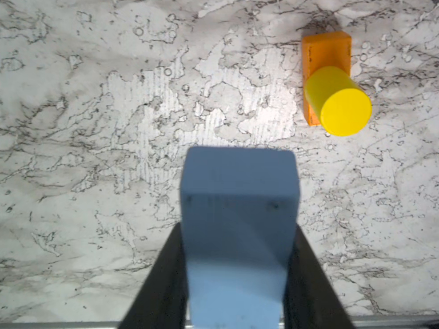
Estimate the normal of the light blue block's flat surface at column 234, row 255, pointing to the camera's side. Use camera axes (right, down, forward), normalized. x=-0.05, y=0.68, z=-0.73
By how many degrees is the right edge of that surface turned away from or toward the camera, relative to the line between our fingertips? Toward the camera by 1°.
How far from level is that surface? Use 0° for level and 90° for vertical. 6°.
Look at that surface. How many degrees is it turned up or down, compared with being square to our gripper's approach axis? 0°.
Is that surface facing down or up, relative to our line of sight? Down.
